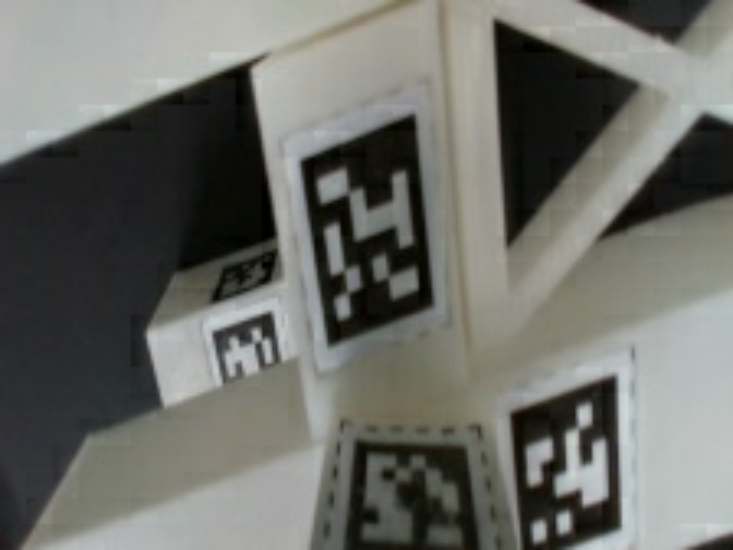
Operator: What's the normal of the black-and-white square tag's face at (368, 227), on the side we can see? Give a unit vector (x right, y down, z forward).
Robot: (0.03, 0.29, -0.96)
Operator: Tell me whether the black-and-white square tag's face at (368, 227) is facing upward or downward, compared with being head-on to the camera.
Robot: down
